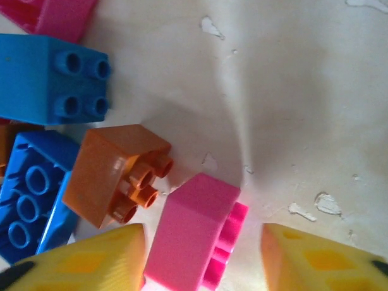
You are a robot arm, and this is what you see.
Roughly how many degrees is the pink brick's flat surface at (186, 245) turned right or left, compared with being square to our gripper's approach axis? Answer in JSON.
{"direction": "left", "degrees": 16}
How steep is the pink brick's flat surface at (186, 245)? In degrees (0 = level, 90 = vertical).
6°.
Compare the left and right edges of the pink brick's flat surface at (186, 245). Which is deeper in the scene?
Left.
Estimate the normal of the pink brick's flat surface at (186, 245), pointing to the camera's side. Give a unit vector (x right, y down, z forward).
[-0.29, 0.07, -0.96]
